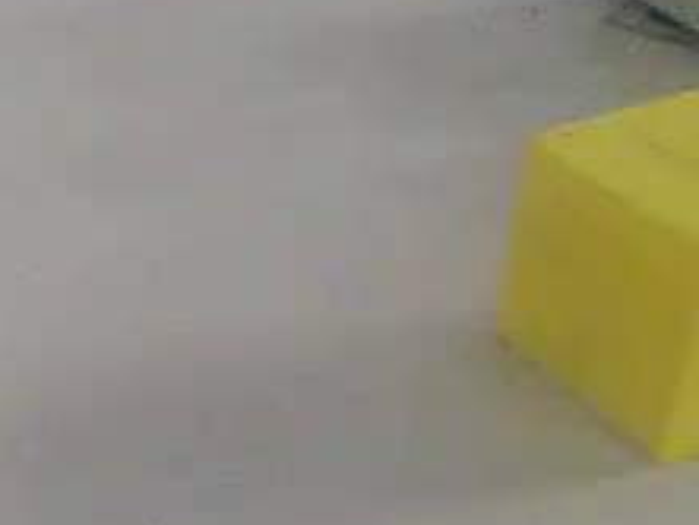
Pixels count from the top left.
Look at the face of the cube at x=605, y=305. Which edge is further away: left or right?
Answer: Left.
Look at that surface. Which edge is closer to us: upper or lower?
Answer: Upper.
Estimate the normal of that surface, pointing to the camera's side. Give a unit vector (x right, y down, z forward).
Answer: x=-0.83, y=0.24, z=-0.51
